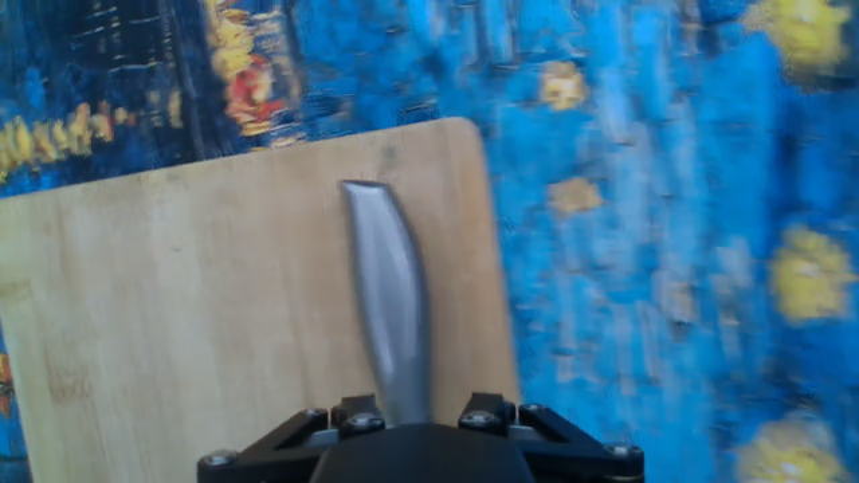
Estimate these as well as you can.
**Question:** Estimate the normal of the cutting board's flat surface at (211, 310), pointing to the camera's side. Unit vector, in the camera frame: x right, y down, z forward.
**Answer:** x=-0.01, y=0.06, z=-1.00

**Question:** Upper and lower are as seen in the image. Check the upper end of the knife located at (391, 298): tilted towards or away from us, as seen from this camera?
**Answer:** towards us

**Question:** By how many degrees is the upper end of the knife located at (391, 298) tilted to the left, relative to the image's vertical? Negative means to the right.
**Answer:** 8

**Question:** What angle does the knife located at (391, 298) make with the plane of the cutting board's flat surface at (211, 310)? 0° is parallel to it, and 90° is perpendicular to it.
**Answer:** 2°

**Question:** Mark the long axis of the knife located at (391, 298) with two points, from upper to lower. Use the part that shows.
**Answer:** (373, 177) and (409, 425)

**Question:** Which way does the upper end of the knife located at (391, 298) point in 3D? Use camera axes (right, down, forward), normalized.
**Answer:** x=-0.14, y=-0.99, z=-0.09

